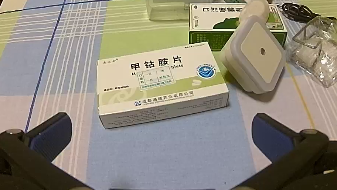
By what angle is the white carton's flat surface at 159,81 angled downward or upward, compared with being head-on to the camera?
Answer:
39° upward
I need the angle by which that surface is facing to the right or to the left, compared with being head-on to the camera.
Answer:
5° to the left
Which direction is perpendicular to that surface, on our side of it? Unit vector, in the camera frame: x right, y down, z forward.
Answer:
[-0.04, -0.58, -0.81]
